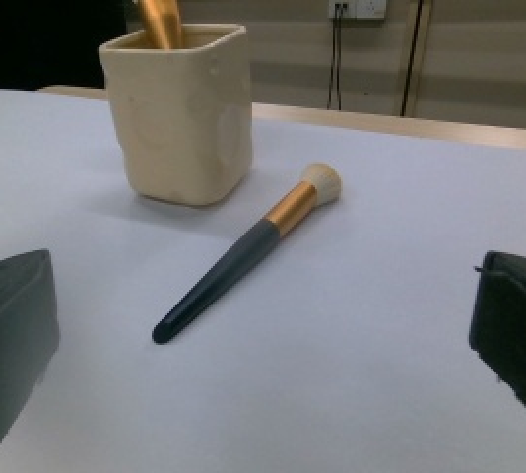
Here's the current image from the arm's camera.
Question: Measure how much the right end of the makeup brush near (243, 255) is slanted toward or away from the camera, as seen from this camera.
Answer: 36° away

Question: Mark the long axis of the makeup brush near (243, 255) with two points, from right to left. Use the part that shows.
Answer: (333, 170) and (153, 340)

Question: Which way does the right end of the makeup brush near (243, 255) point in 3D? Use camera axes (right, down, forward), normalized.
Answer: x=0.59, y=-0.55, z=0.59

